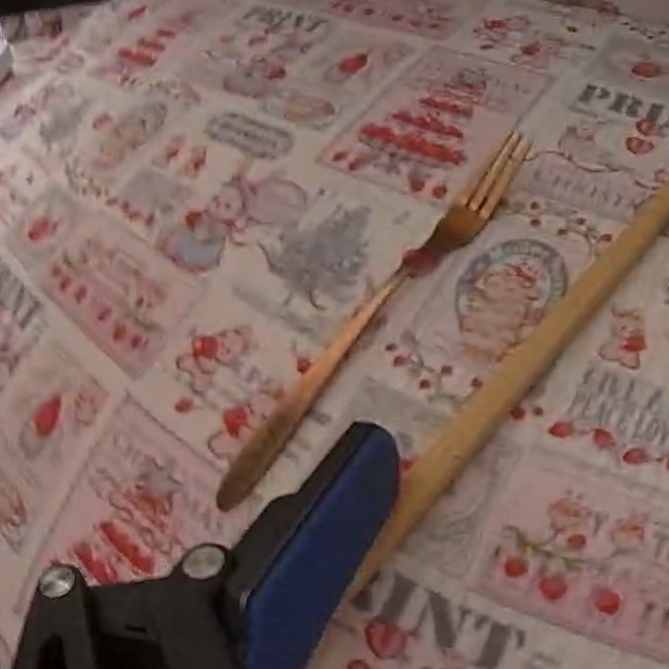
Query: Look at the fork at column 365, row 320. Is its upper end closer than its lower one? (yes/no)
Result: No
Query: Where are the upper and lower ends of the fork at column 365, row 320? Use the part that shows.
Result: column 532, row 145 and column 214, row 505
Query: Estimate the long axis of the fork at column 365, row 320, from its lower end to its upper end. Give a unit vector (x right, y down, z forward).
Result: [0.66, -0.71, 0.24]
